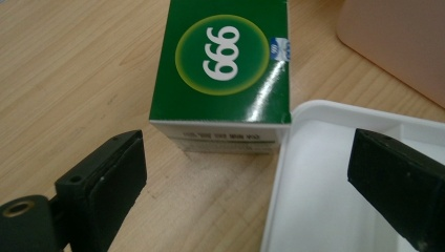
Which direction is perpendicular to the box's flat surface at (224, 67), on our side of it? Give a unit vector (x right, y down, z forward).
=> x=-0.09, y=-0.29, z=-0.95
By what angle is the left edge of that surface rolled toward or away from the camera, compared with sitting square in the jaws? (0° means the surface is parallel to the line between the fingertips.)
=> away from the camera by 5 degrees
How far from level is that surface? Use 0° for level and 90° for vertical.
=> 1 degree
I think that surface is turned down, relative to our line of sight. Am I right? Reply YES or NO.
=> NO
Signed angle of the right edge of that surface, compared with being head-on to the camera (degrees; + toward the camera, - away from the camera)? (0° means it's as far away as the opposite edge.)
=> 5
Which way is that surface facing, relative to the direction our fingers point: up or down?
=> up
